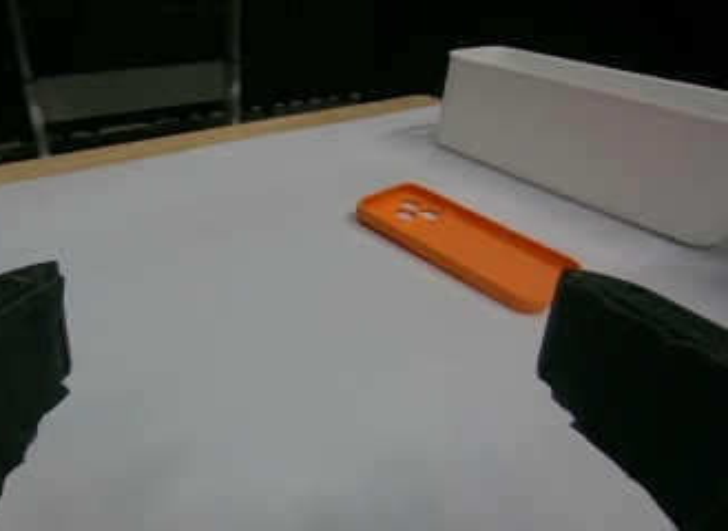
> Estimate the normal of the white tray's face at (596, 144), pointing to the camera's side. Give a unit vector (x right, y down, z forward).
(-0.71, 0.34, -0.61)
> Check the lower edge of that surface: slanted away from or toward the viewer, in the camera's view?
away from the viewer
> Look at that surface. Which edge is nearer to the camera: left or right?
the right edge
